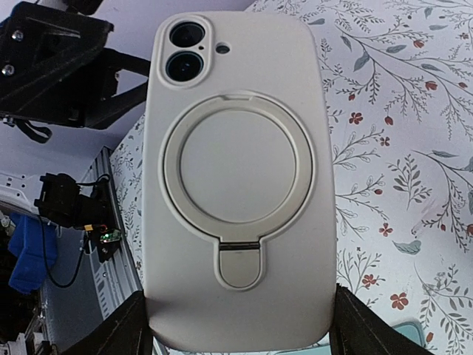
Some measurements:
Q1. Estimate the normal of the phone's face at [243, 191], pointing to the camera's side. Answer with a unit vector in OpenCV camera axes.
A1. x=0.01, y=-0.14, z=-0.99

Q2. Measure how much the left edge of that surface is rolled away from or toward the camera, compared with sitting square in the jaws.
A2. 1 deg toward

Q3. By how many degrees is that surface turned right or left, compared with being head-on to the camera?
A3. 2 deg right

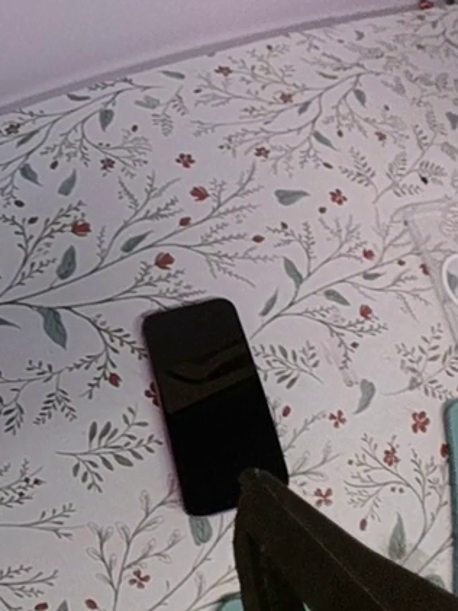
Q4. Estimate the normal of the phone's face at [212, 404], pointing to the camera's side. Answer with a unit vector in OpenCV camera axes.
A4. x=0.17, y=-0.44, z=-0.88

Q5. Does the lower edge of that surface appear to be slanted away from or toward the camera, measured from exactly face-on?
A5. Toward

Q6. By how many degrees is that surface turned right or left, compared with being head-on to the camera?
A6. 9 deg right

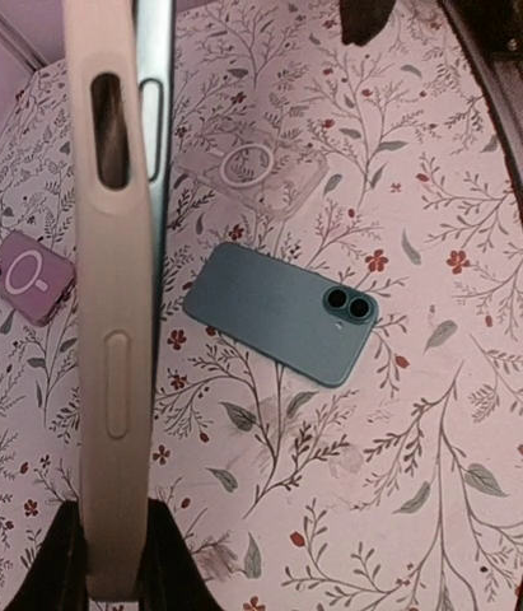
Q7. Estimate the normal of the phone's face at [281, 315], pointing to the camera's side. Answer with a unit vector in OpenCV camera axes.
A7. x=-0.28, y=-0.38, z=-0.88

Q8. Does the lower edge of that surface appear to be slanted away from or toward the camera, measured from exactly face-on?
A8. Toward

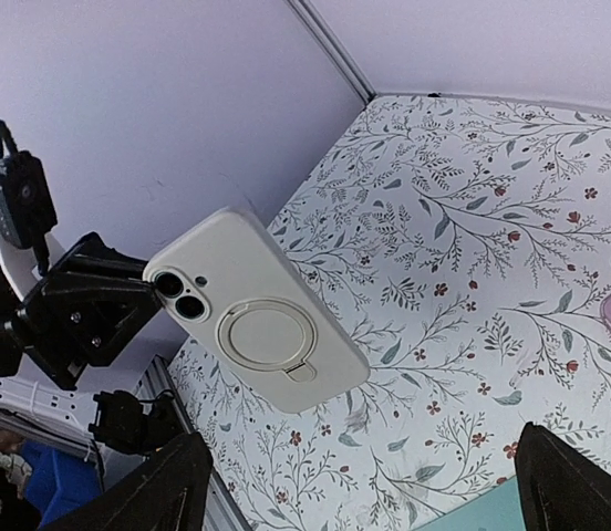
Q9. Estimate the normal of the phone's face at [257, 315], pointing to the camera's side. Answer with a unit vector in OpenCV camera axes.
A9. x=0.03, y=0.49, z=-0.87

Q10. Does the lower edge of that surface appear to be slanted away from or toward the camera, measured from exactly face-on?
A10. Away

